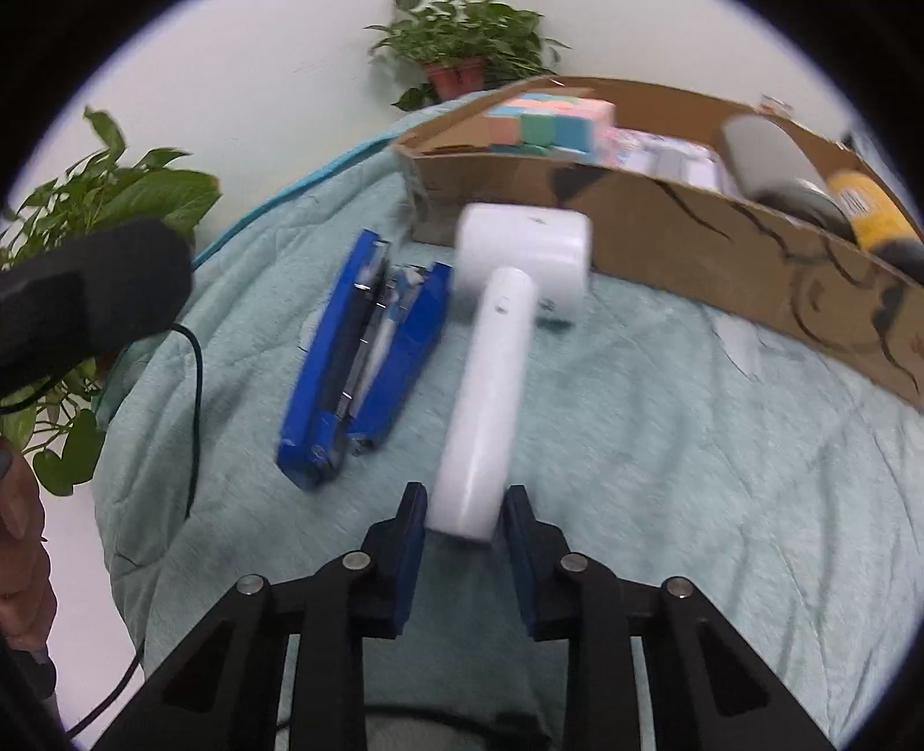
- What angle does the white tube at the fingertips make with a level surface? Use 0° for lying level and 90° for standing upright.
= 9°
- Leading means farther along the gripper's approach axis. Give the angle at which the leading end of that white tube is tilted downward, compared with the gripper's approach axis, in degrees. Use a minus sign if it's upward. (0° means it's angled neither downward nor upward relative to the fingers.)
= -53
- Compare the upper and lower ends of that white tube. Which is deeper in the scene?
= the upper end
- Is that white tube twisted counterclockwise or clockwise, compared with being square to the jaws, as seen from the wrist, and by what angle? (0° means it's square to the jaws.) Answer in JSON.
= {"direction": "CW", "degrees": 14}
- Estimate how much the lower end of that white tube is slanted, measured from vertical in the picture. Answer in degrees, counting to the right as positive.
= -11
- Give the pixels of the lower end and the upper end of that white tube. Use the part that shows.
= column 459, row 537 and column 512, row 267
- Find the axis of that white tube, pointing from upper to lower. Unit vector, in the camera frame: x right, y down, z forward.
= x=-0.21, y=0.88, z=-0.43
